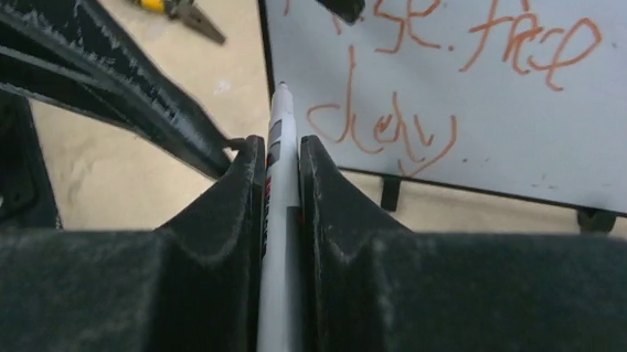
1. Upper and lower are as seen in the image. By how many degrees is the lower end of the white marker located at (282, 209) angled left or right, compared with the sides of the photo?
0°
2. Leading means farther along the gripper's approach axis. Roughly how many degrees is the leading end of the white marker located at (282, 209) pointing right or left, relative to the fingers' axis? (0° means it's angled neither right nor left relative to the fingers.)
0°
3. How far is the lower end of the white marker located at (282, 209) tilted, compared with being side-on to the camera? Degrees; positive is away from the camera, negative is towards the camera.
-59
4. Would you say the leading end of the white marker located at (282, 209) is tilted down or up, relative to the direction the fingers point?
down
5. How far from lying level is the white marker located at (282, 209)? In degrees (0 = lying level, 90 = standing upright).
38°
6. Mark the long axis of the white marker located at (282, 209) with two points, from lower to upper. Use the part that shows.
(281, 351) and (283, 83)
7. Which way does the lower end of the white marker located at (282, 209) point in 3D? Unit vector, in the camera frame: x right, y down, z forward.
x=0.05, y=0.54, z=-0.84
